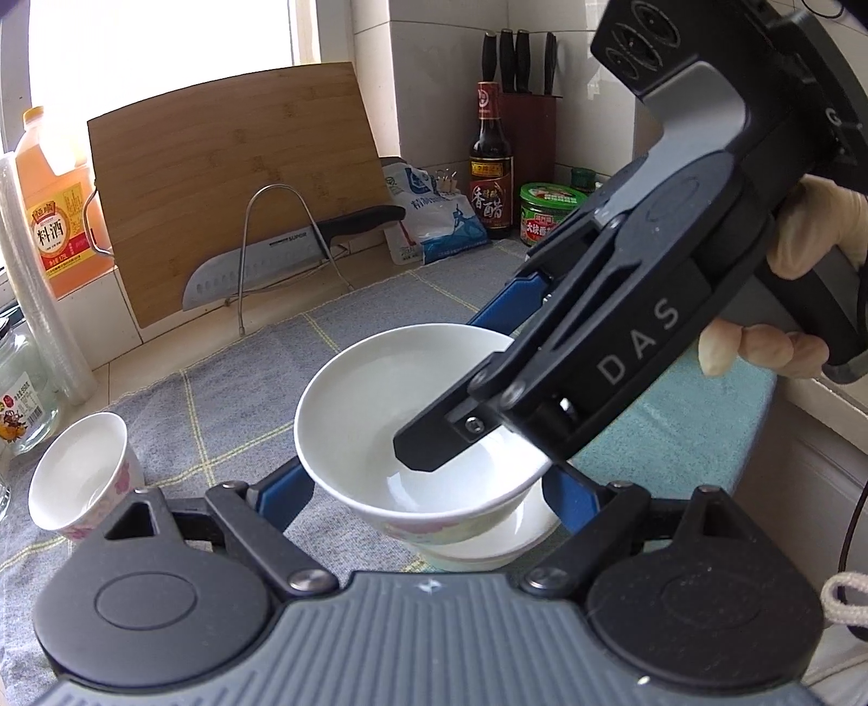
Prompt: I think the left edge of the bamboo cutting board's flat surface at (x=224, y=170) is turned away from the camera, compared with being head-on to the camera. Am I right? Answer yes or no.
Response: No

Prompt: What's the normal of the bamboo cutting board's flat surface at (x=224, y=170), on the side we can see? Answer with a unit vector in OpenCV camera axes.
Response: (0.63, 0.12, -0.77)

